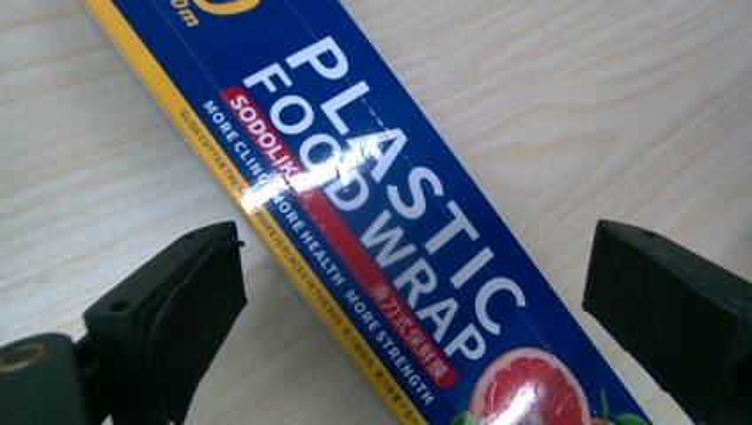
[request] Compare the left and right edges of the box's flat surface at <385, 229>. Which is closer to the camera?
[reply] Left
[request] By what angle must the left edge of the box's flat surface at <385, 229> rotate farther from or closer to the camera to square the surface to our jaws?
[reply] Turn it farther from the camera by 12 degrees
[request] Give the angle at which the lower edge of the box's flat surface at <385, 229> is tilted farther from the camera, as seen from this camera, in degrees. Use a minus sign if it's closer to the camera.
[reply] -6
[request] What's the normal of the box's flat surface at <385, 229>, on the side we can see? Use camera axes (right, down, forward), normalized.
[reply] x=0.21, y=-0.15, z=-0.97
